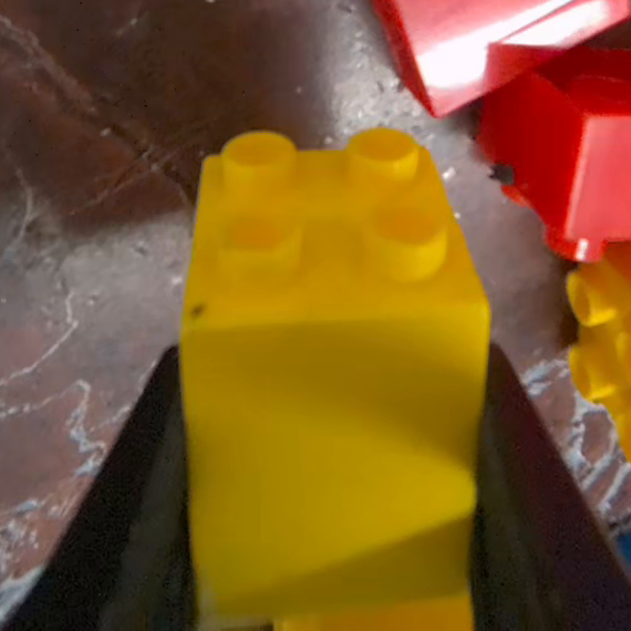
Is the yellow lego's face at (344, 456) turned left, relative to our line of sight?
no
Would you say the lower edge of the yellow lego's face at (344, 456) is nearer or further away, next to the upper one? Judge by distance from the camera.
further away
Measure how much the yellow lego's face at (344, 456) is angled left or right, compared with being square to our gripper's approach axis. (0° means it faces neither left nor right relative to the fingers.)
5° right
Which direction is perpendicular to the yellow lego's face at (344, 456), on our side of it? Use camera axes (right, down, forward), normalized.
(0.07, 0.56, -0.82)
